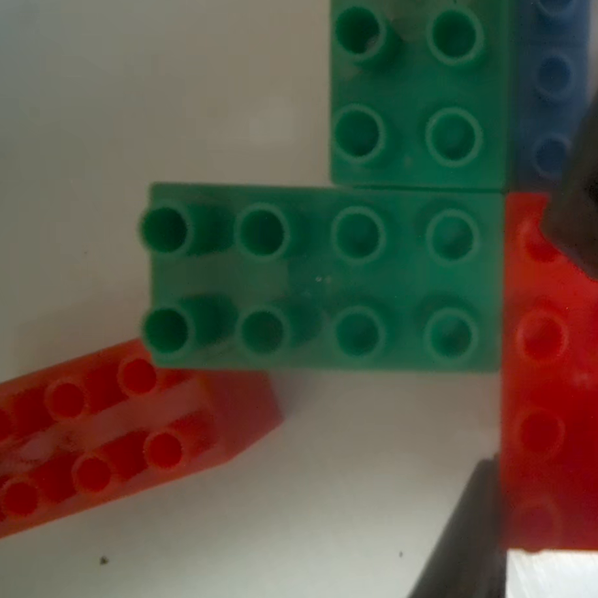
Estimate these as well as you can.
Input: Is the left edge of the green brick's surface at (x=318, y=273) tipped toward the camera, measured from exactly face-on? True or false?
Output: False.
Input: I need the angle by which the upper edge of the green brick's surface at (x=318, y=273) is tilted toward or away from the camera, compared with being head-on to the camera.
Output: Toward by 5 degrees.
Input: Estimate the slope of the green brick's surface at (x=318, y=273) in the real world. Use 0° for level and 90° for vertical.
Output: 4 degrees.
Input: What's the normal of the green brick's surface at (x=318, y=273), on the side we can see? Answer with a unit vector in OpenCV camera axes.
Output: [-0.55, 0.11, -0.83]
